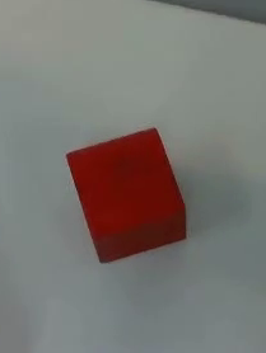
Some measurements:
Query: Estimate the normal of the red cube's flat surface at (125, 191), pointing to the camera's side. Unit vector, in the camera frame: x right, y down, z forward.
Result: (-0.06, -0.41, -0.91)
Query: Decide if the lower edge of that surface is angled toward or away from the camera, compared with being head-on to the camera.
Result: Toward
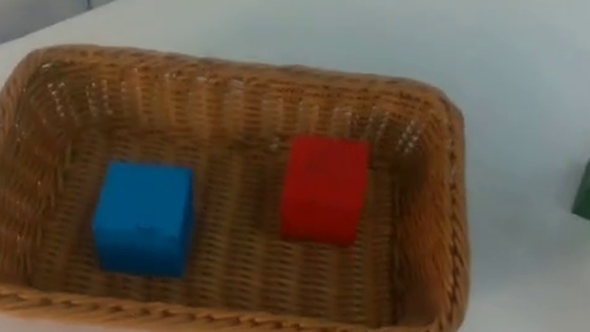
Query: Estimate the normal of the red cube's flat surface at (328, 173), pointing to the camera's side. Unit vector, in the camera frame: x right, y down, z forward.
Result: (0.03, -0.58, -0.81)
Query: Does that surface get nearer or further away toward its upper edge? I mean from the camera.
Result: Further away
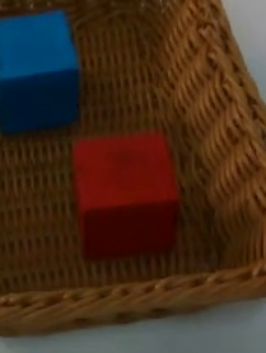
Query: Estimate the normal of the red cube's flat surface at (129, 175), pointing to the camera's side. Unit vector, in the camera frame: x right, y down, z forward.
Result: (0.08, -0.62, -0.78)
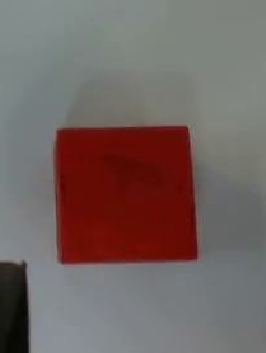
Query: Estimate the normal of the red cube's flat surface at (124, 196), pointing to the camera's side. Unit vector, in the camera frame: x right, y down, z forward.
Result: (0.12, -0.15, -0.98)
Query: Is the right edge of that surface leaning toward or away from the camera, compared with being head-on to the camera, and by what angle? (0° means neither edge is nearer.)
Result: Away by 6 degrees
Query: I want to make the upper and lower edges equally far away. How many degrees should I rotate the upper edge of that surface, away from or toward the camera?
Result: Turn it toward the camera by 7 degrees
